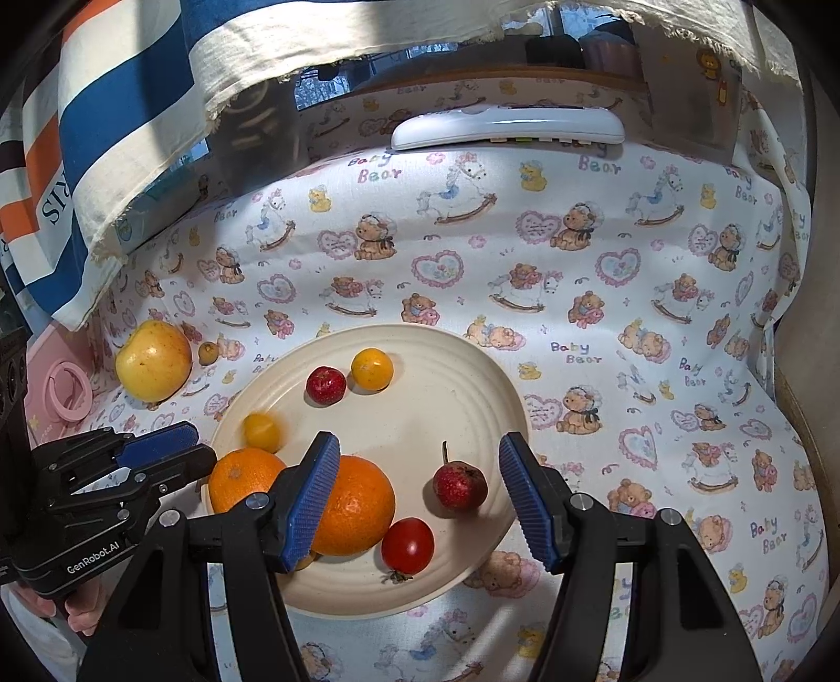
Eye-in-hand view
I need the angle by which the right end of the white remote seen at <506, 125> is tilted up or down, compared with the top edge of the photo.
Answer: up by 2°
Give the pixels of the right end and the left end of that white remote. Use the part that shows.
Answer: <625, 131> and <388, 139>
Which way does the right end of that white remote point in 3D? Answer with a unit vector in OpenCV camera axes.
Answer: [0.94, 0.05, -0.34]
